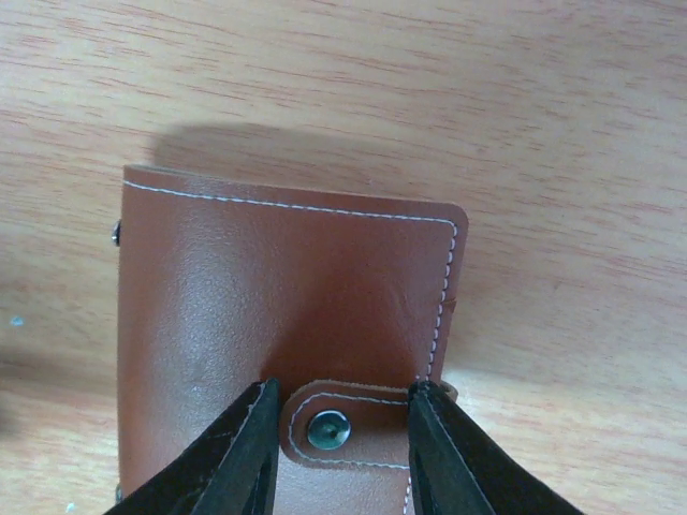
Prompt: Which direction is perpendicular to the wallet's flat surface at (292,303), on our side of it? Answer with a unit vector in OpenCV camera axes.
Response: (0.01, 0.19, -0.98)

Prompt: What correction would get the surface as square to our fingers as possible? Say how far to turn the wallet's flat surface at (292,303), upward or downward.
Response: turn it downward by 15 degrees

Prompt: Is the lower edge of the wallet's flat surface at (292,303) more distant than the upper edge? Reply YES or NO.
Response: YES

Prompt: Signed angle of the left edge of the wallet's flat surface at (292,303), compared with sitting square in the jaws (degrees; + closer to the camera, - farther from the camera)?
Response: 1

